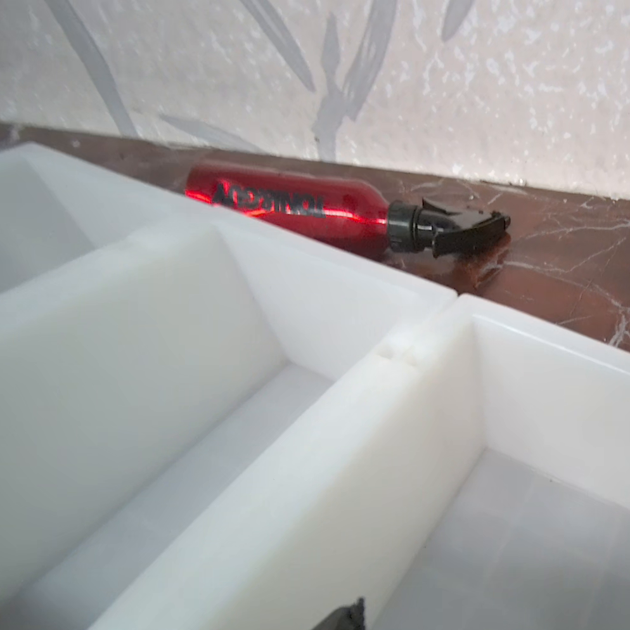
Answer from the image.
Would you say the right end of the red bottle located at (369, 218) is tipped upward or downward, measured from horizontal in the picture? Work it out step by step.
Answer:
Ends: right (507, 243); left (185, 187)
Result: down
